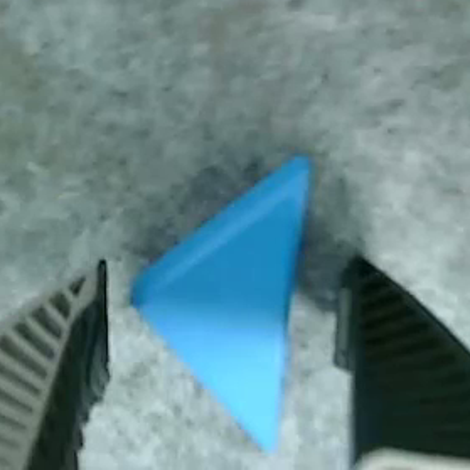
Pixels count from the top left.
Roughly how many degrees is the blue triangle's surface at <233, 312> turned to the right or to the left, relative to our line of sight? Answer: 5 degrees to the right
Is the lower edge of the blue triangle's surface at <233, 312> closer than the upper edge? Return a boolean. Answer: false
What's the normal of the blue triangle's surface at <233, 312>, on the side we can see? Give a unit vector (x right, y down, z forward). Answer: [0.08, 0.55, -0.83]
